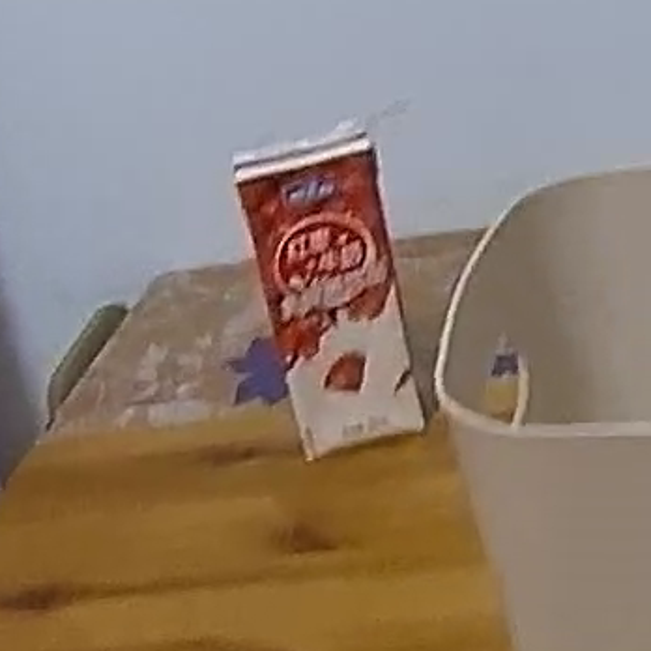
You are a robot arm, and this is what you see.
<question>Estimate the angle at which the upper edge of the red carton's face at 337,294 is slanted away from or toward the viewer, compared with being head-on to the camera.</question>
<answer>toward by 21°</answer>
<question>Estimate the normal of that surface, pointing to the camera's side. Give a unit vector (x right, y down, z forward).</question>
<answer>[0.10, 0.38, -0.92]</answer>
